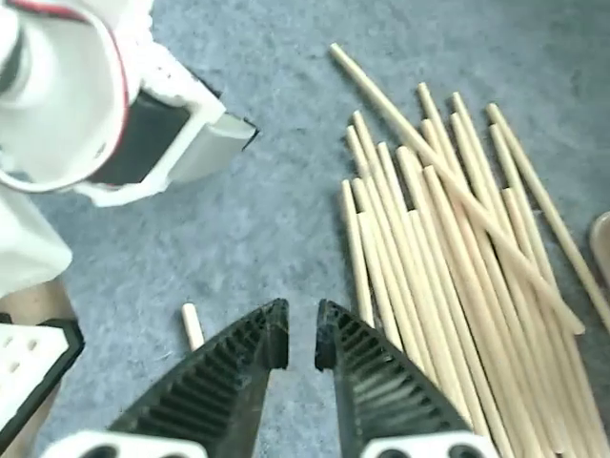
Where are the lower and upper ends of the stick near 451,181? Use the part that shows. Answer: 582,332 and 332,44
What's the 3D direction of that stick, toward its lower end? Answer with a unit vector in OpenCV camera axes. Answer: (0.59, 0.78, -0.20)
